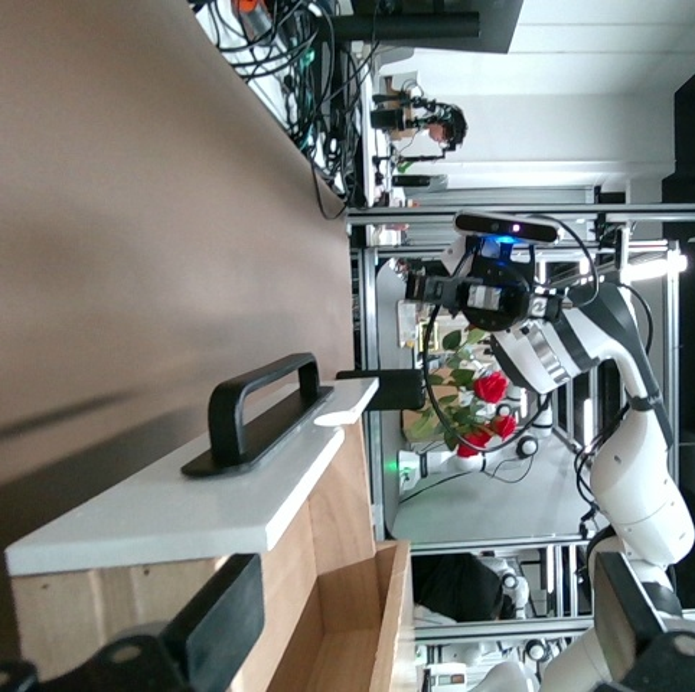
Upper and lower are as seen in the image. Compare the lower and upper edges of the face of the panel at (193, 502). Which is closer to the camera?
the lower edge

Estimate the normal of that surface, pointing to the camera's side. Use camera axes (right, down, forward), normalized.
[-0.06, -0.99, -0.09]

